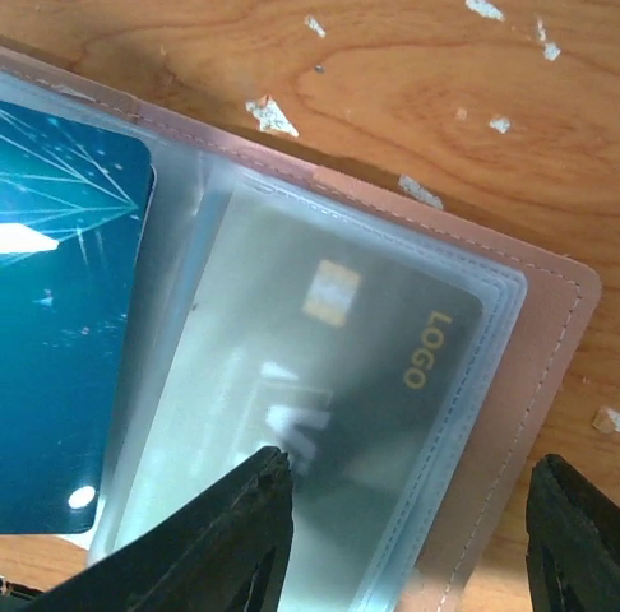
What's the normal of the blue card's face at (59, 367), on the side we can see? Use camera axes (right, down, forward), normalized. [0.16, 0.29, -0.94]
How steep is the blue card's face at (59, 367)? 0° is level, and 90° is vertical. 31°.
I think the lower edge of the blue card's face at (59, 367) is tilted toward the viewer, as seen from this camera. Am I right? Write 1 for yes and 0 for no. 0
